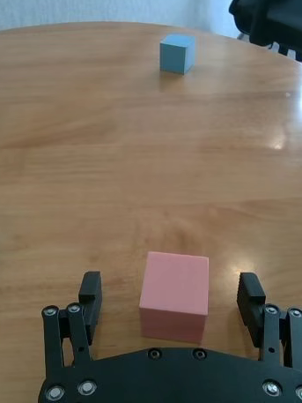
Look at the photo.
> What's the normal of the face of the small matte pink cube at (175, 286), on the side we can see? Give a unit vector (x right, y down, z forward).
(-0.01, -0.70, -0.71)
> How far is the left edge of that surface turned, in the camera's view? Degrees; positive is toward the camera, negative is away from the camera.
3
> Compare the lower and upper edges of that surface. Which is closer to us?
lower
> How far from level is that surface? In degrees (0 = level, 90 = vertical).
0 deg
